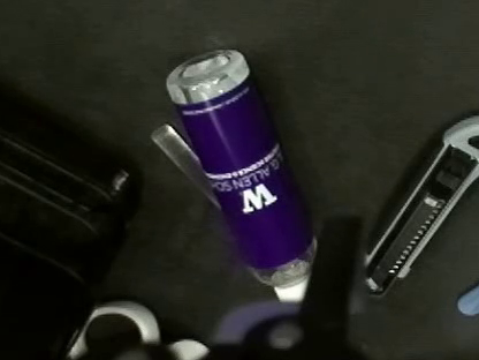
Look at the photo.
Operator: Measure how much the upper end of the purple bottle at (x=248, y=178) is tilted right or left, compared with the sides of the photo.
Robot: left by 23 deg
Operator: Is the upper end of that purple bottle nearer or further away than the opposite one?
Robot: nearer
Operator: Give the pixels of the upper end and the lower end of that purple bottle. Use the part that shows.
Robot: (x=196, y=56) and (x=299, y=298)
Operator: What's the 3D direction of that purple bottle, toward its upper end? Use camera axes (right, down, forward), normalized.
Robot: (-0.35, -0.83, -0.43)
